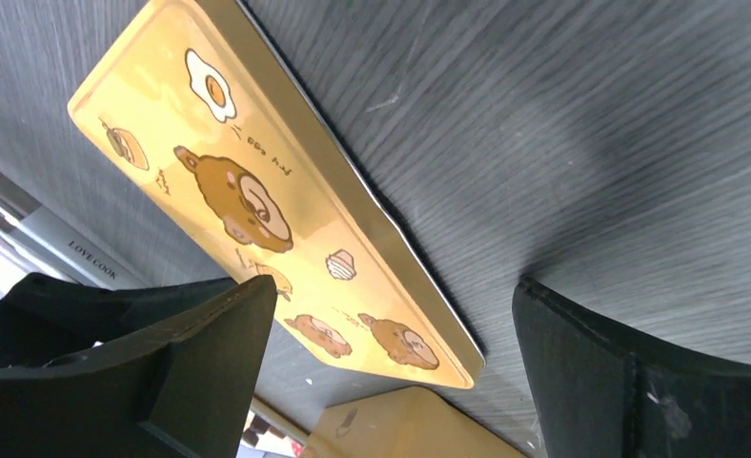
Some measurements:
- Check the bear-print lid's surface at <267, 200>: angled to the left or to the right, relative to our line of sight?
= to the left
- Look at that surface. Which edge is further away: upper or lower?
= the lower edge
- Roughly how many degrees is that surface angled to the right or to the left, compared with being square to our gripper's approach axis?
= to the left by 25 degrees
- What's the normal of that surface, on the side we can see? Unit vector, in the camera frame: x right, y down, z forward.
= [-0.45, 0.67, -0.59]
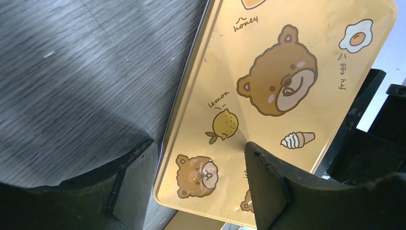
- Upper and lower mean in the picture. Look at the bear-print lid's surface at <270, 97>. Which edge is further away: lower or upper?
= the lower edge
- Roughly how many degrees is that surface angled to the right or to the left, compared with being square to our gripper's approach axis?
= to the right by 8 degrees
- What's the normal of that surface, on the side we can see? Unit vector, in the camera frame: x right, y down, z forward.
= [0.12, 0.35, -0.93]
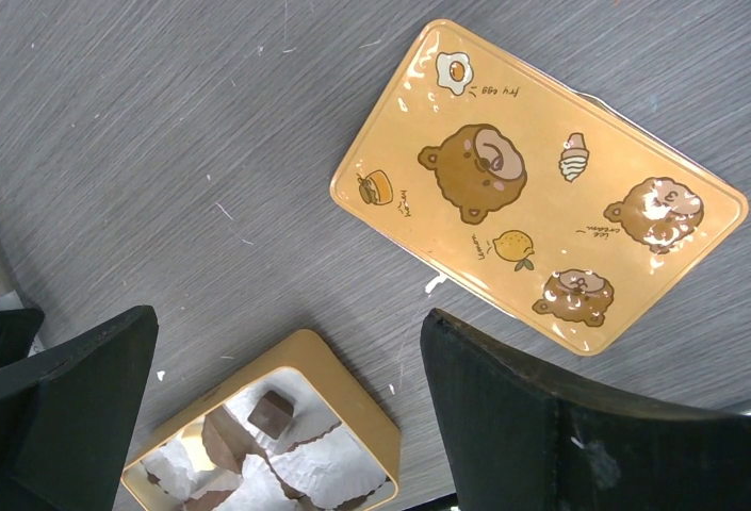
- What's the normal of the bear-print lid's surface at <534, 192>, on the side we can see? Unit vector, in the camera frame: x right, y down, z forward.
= [-0.11, 0.31, -0.95]
